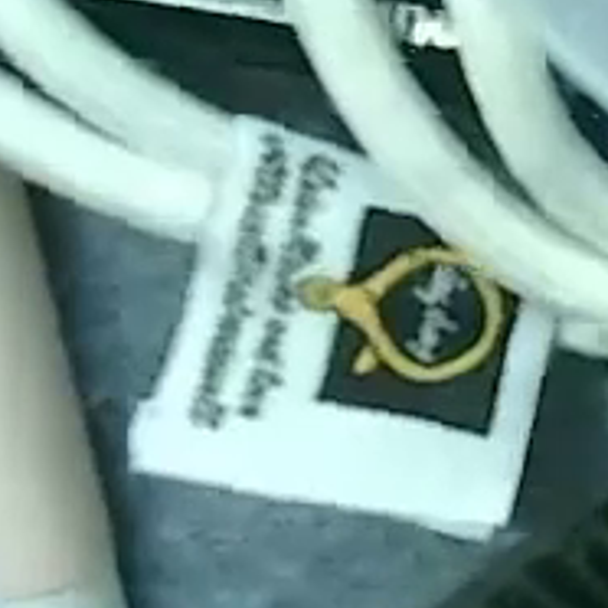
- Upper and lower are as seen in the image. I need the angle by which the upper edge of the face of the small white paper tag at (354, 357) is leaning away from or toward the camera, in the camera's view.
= 7° toward
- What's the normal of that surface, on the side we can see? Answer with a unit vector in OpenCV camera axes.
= [-0.02, 0.09, -1.00]
